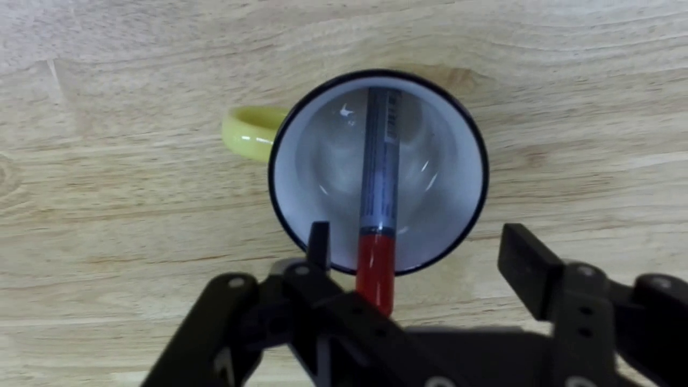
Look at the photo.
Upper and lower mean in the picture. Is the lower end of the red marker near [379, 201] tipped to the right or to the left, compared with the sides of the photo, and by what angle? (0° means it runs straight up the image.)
2° to the left
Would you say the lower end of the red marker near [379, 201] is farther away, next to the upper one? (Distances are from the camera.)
No
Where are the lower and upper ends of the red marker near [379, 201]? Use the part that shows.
[374, 314] and [383, 87]
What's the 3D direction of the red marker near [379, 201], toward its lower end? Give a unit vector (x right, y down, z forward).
[-0.07, 0.93, -0.36]
